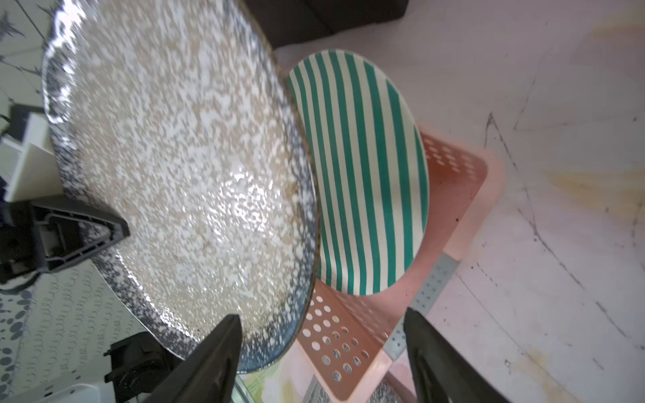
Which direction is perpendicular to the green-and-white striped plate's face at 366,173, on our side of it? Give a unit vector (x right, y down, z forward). x=-0.75, y=0.23, z=-0.62
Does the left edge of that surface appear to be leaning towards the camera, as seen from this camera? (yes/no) no
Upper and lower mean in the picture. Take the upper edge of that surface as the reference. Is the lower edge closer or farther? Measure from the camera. farther
